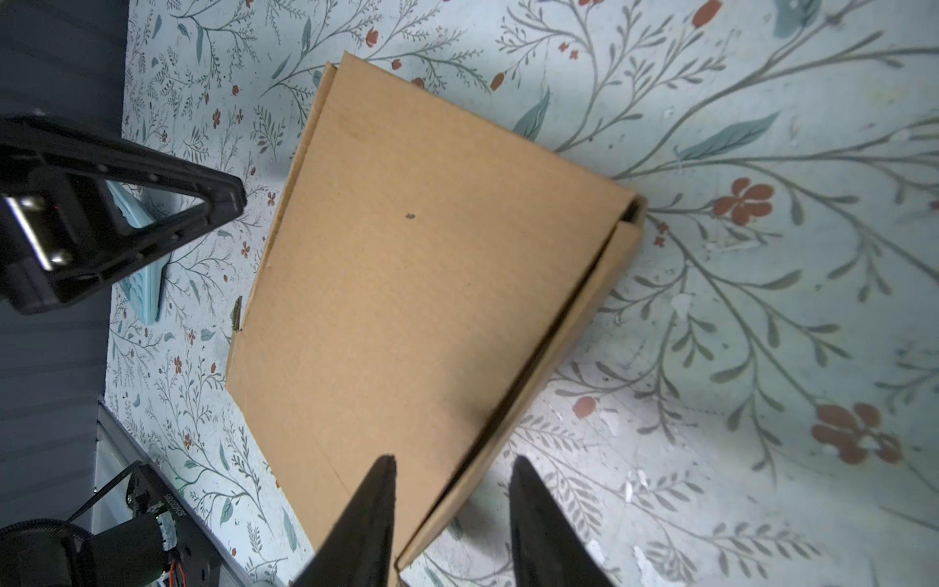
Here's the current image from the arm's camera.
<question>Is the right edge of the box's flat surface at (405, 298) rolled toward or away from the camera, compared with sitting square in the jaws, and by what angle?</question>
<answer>Toward the camera by 33°.</answer>
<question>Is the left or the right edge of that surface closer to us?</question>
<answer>The right edge.</answer>
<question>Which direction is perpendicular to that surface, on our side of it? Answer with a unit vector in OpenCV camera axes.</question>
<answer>[-0.51, -0.01, -0.86]</answer>
